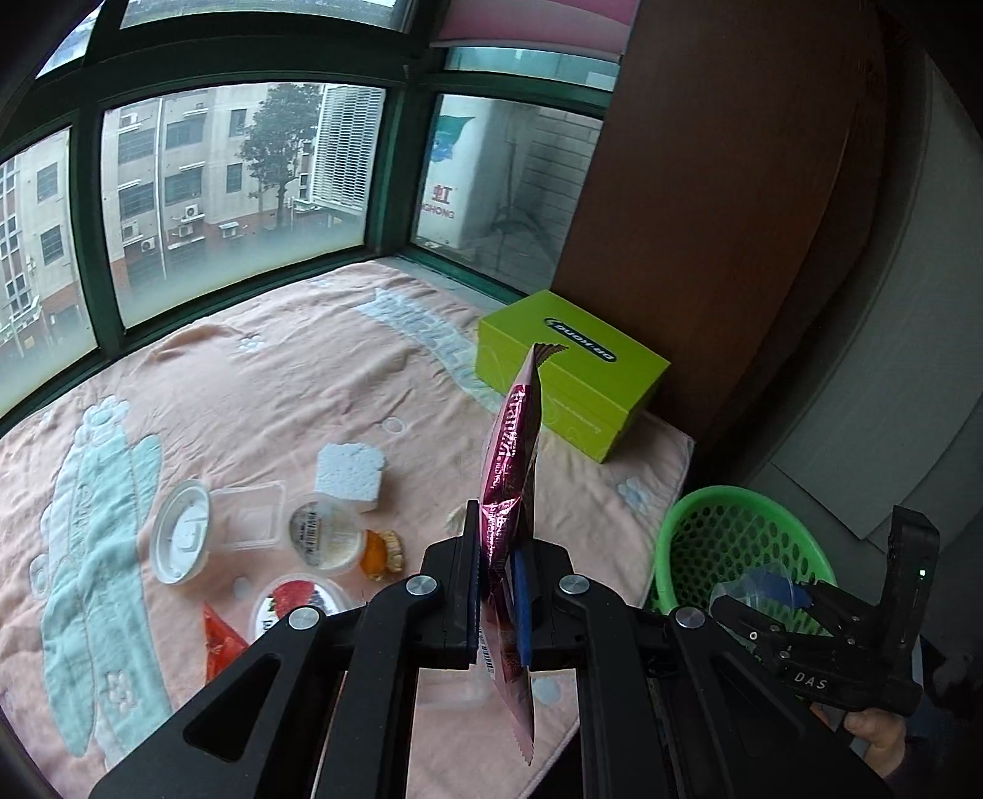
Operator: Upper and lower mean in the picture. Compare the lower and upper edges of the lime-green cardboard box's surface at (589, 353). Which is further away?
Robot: The upper edge.
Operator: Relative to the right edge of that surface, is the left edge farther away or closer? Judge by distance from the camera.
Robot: Closer.
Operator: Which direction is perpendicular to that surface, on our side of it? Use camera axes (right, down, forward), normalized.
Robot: x=0.12, y=-0.71, z=-0.69
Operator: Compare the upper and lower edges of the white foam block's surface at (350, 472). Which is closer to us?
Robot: The lower edge.
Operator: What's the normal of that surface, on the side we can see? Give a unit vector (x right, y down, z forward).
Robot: x=0.19, y=-0.71, z=-0.67
